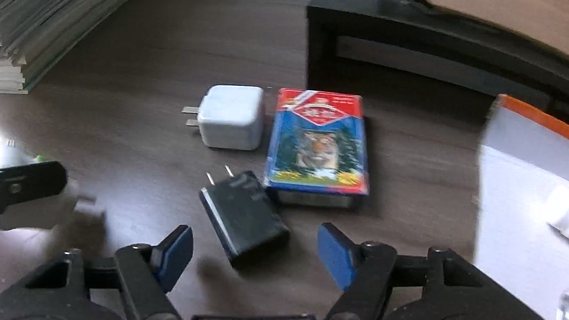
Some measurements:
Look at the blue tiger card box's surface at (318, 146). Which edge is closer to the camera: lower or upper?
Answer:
Lower
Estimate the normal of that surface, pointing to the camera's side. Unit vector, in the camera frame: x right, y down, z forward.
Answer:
[0.00, -0.63, -0.78]
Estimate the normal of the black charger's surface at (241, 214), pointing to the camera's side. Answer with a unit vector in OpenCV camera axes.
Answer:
[0.00, -0.63, -0.77]
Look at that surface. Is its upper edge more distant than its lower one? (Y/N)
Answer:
Y
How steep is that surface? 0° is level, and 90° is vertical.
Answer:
0 deg
